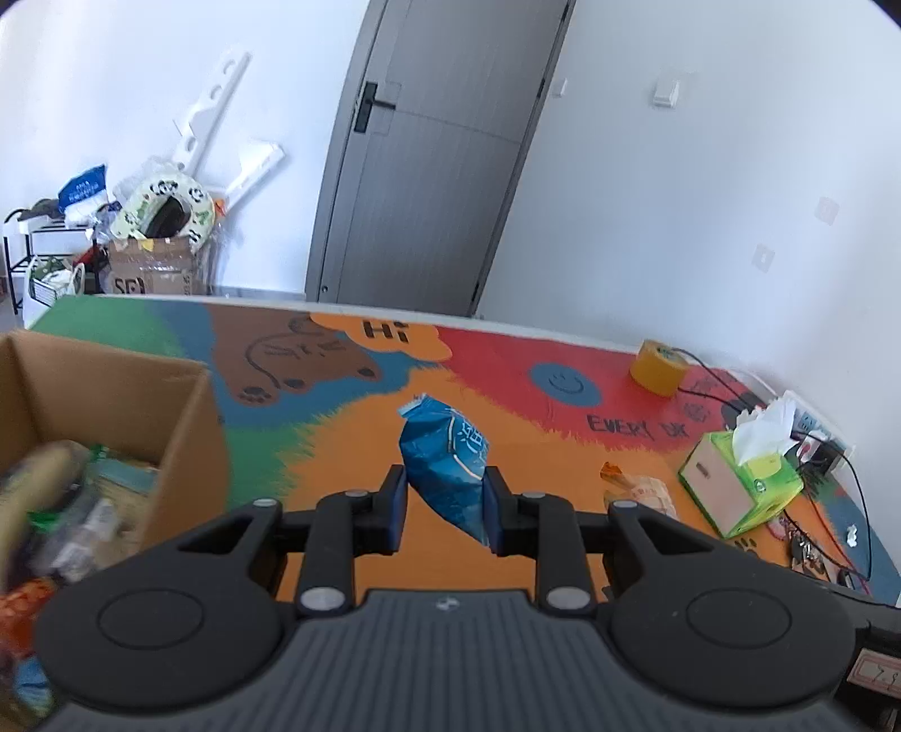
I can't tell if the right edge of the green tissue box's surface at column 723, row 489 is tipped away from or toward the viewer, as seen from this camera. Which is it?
toward the viewer
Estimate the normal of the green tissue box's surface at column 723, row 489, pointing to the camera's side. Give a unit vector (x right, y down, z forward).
x=-0.93, y=-0.07, z=-0.35
